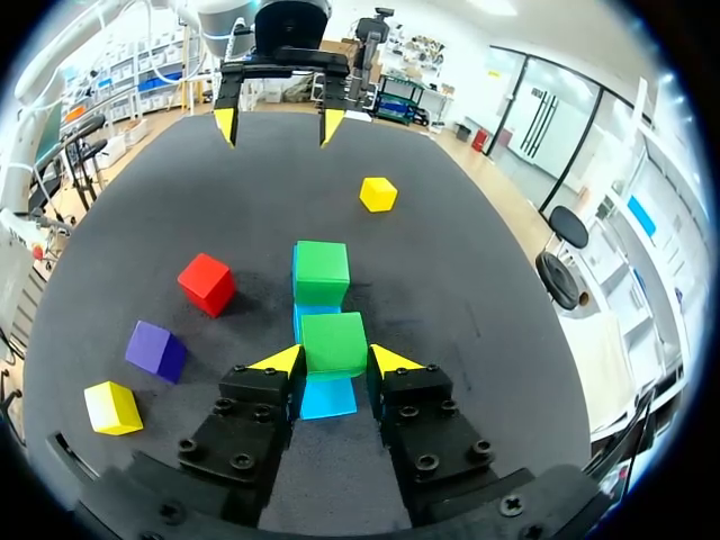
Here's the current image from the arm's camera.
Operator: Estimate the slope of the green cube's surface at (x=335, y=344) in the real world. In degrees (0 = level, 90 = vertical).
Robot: 9°.
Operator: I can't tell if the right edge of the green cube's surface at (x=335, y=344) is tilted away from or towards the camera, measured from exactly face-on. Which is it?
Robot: Away.
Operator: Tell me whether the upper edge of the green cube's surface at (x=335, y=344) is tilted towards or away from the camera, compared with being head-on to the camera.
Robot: Away.
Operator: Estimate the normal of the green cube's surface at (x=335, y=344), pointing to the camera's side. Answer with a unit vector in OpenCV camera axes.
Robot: [0.24, -0.48, -0.85]
